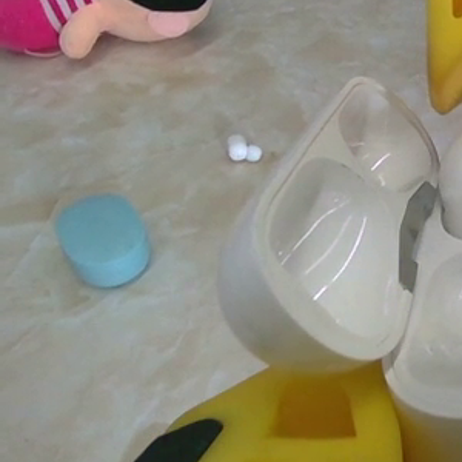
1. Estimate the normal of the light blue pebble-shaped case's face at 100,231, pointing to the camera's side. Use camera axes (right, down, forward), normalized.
x=-0.12, y=-0.66, z=-0.74
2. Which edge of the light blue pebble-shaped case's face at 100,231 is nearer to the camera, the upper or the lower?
lower
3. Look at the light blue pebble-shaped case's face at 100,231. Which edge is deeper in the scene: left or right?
left
